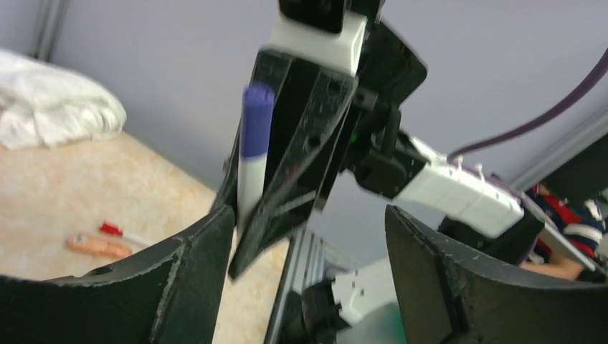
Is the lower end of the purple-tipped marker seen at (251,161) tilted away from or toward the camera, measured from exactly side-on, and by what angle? Away by 41°
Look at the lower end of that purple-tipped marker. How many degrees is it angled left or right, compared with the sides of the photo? Left by 7°
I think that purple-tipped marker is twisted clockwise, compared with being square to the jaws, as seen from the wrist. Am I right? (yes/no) Yes
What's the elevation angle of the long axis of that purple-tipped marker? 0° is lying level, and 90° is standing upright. 65°
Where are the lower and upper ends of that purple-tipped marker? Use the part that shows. (242,238) and (261,83)
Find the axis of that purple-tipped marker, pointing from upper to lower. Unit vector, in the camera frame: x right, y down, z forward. [-0.20, 0.76, 0.62]
